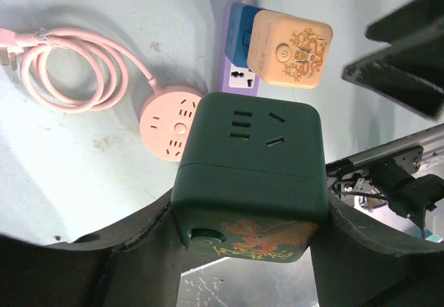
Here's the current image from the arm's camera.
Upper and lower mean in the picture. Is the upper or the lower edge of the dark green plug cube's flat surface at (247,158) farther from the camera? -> the upper edge
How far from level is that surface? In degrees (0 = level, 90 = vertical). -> 64 deg
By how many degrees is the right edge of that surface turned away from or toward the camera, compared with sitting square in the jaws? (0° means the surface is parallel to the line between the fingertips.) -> away from the camera by 5 deg
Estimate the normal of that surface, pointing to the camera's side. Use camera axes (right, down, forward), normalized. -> [0.00, -0.57, -0.82]
